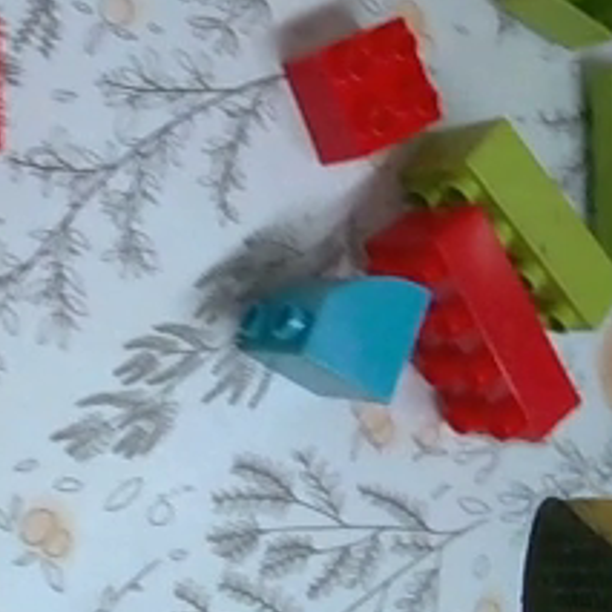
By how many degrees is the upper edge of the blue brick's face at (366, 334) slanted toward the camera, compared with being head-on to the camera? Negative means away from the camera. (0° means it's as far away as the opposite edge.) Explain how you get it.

Normal (right, down, forward): [0.52, 0.02, -0.85]
Result: 2

